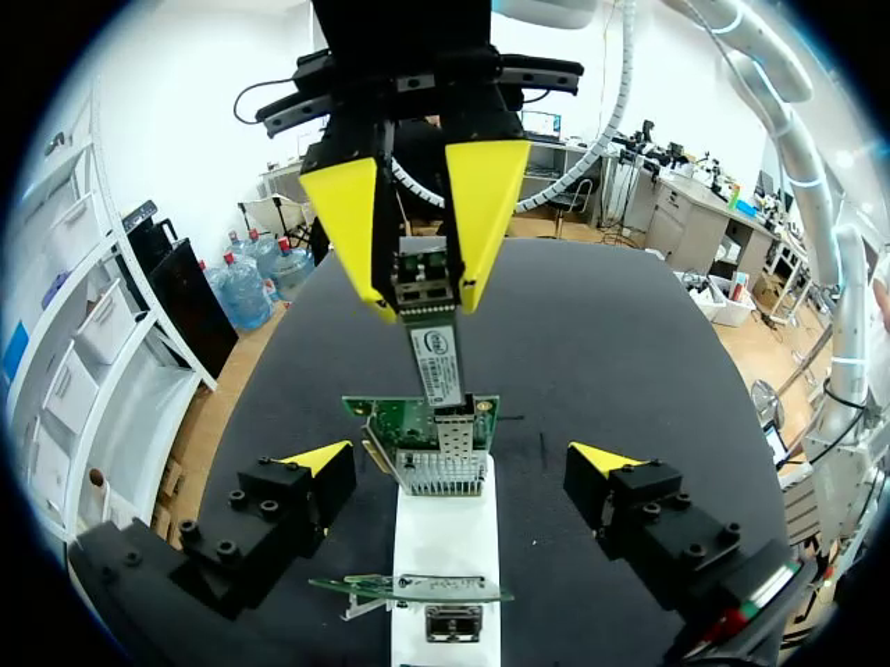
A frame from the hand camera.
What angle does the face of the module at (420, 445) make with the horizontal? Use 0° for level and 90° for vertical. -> 85°
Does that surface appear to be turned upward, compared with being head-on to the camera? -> No
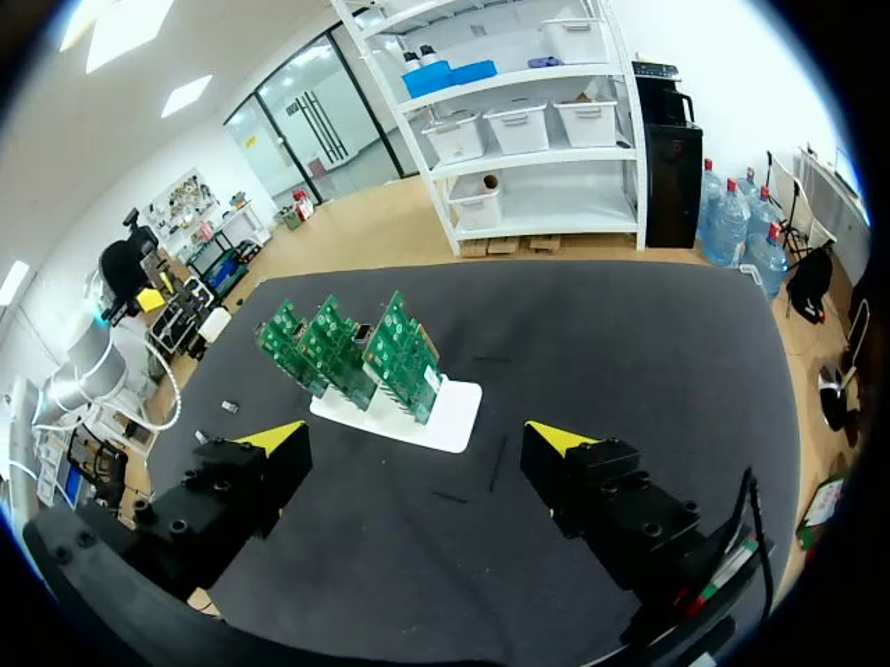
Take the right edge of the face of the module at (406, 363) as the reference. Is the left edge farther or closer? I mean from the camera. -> Closer
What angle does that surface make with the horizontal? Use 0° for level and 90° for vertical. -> 89°
